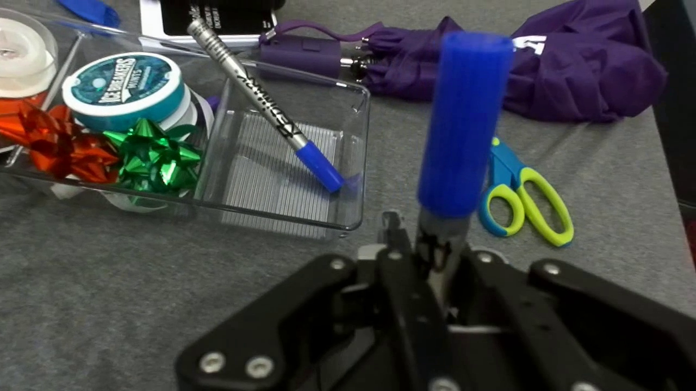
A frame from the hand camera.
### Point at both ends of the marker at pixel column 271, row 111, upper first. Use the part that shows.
column 192, row 21 and column 339, row 188

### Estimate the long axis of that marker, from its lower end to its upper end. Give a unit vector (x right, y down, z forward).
[-0.64, -0.73, -0.24]

